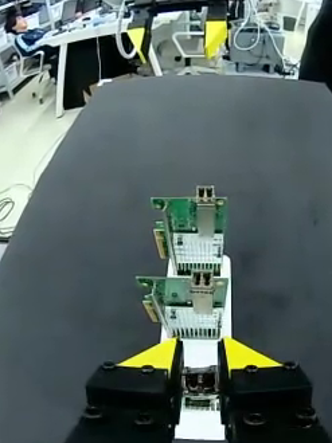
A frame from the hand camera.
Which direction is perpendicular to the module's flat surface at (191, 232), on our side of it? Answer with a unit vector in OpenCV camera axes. [-0.14, 0.76, -0.64]
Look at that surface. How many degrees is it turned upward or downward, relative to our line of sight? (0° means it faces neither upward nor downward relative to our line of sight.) down by 52 degrees
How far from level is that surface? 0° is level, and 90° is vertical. 88 degrees
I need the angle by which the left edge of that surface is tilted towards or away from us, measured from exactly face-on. away by 7 degrees
